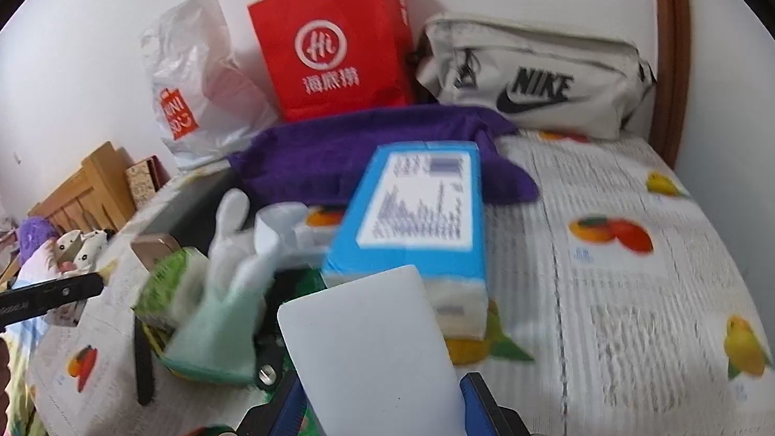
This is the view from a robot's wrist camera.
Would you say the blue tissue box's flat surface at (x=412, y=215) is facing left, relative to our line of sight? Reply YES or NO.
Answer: YES
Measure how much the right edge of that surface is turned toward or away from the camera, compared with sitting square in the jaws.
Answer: Toward by 10 deg.
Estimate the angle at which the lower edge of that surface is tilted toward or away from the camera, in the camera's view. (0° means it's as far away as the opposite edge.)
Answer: Toward by 53 deg.
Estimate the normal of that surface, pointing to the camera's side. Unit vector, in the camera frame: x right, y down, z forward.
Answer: (-0.16, -0.79, -0.59)
